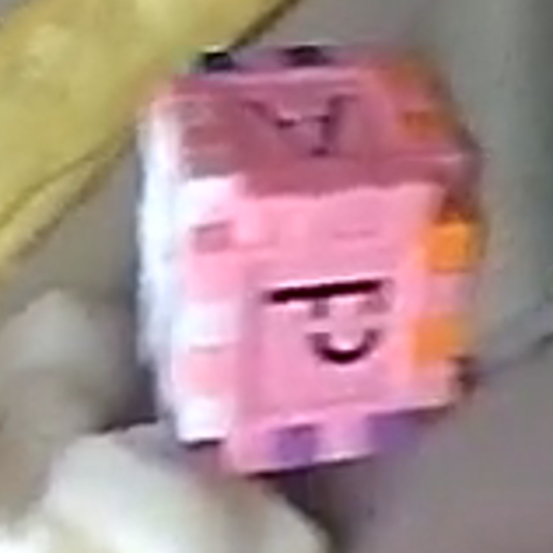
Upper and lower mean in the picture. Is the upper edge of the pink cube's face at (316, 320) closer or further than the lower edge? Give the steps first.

Normal (right, down, forward): (0.19, 0.49, -0.85)
Result: closer

